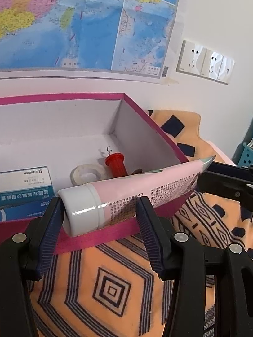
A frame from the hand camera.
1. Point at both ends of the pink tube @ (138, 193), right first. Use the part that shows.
(213, 164) and (60, 216)
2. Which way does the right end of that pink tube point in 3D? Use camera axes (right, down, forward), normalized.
x=0.81, y=-0.19, z=0.56
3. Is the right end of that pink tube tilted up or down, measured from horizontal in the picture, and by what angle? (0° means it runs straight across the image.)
19 degrees up
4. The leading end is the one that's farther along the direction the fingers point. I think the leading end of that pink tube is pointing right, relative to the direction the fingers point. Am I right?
Yes
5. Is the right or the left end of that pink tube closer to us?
Left
